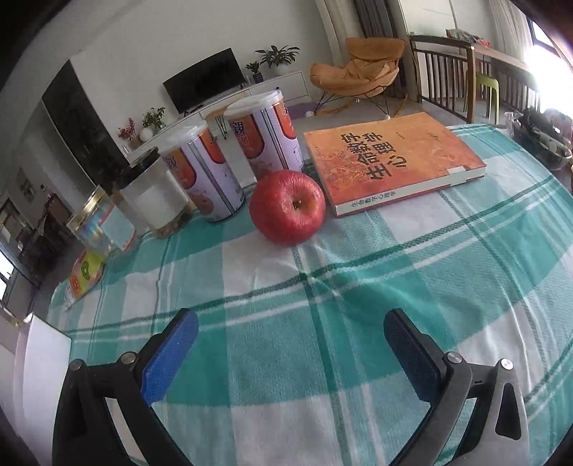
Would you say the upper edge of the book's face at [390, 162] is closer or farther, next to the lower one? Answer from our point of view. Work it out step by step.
Normal (right, down, forward): (-0.29, -0.57, -0.77)
Result: farther

